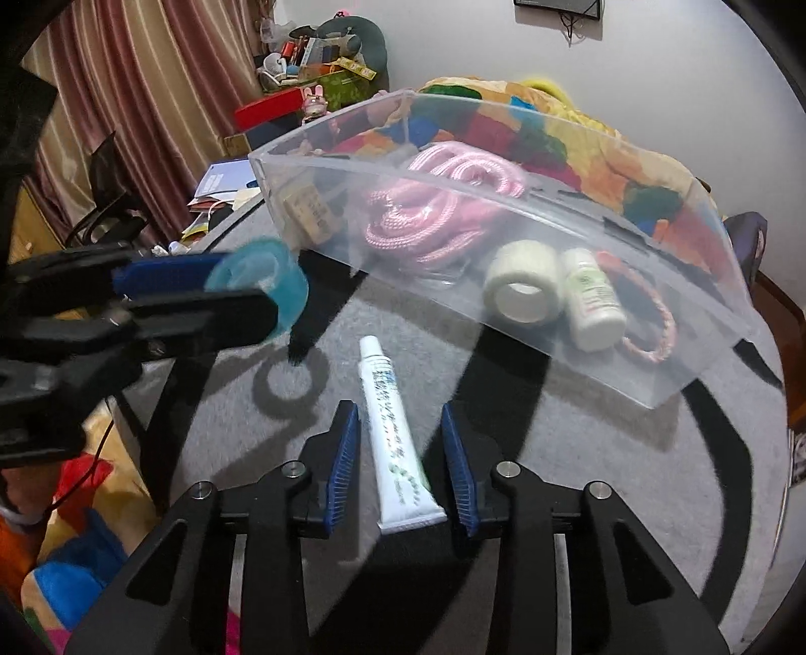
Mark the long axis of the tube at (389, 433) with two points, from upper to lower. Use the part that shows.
(367, 336) and (413, 529)
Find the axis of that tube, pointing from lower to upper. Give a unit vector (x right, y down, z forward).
(-0.23, -0.66, 0.72)
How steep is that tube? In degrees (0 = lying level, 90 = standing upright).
9°.
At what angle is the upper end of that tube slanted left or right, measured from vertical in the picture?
Left by 13°.
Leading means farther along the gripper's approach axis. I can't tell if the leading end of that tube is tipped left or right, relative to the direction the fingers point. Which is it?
Left.
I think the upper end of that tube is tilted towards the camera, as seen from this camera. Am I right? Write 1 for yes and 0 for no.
0
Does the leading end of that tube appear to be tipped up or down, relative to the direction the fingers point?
Up.
